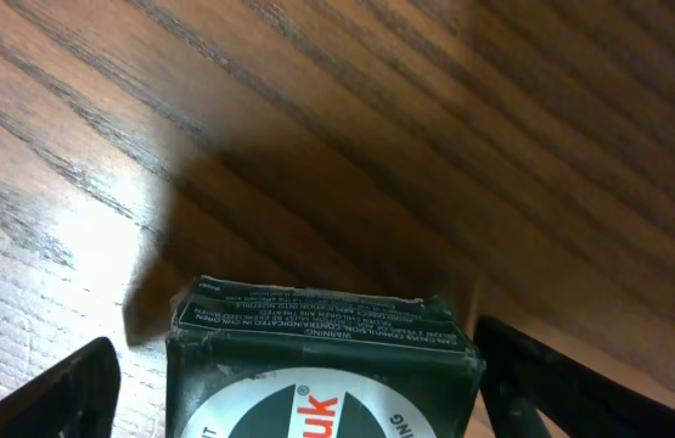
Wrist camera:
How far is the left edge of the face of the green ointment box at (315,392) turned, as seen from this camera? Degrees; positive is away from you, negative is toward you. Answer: -4
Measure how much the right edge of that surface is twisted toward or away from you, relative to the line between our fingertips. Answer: 0°.
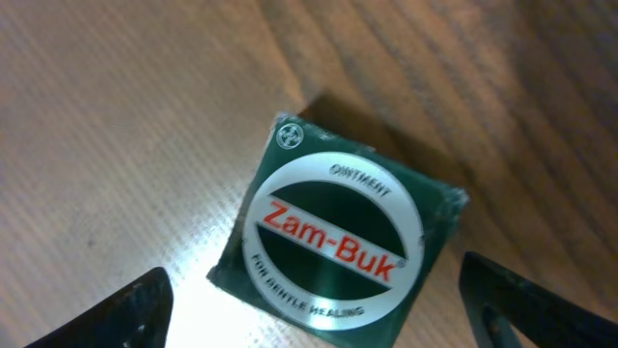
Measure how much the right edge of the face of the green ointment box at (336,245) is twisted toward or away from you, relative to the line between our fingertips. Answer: Toward by 7°.
